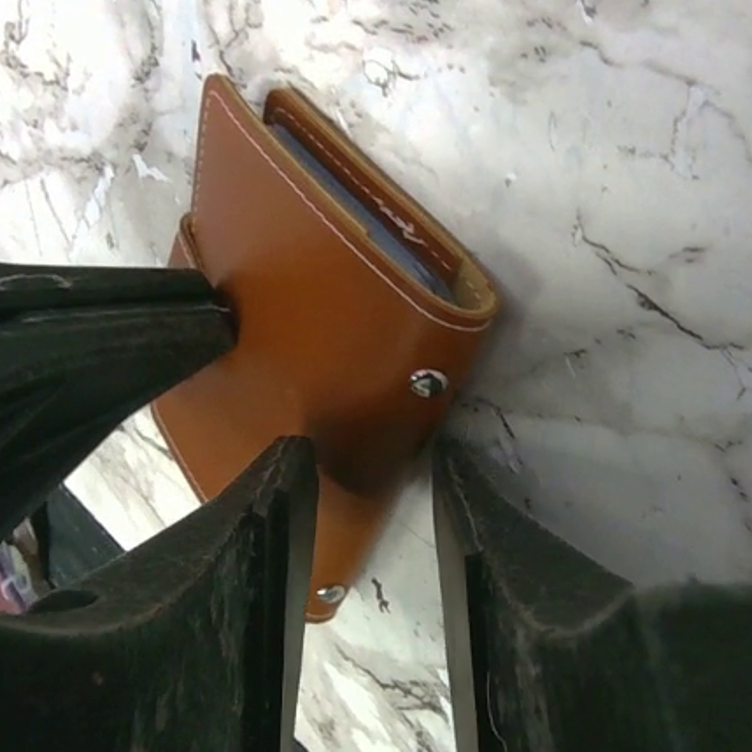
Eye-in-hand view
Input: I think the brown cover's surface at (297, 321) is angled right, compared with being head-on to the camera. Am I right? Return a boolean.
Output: false
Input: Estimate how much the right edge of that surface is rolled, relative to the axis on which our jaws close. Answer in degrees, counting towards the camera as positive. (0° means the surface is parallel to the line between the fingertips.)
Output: 44
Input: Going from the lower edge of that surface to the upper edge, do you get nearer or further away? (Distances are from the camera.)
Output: nearer
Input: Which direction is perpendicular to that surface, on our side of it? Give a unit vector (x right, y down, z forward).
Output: x=-0.72, y=0.29, z=-0.63
